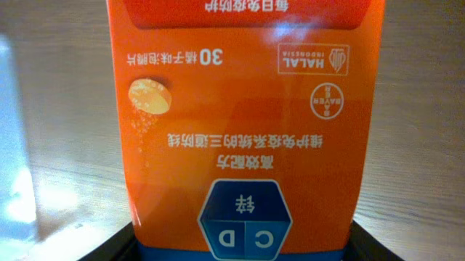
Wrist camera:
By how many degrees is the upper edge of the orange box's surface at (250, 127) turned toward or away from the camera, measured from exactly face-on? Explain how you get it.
Normal (right, down, forward): (-0.02, 0.13, -0.99)
Result: 7 degrees toward
